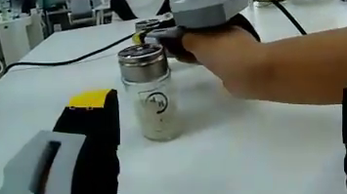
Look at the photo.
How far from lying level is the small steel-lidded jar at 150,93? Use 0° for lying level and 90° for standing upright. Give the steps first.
Ends: upper 138,44; lower 166,140
Axis, lower to upper (right, down, forward): (-0.20, -0.87, -0.45)
Up: (-0.19, -0.85, -0.49)
Result: 87 degrees
